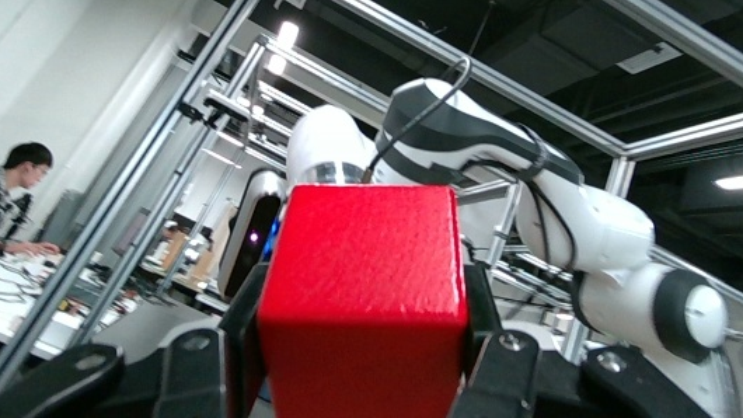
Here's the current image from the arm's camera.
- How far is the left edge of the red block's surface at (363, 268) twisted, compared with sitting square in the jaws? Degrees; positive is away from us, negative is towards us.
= -4
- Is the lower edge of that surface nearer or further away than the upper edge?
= nearer
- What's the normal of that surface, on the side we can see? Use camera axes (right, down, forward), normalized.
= (0.01, -0.73, -0.69)
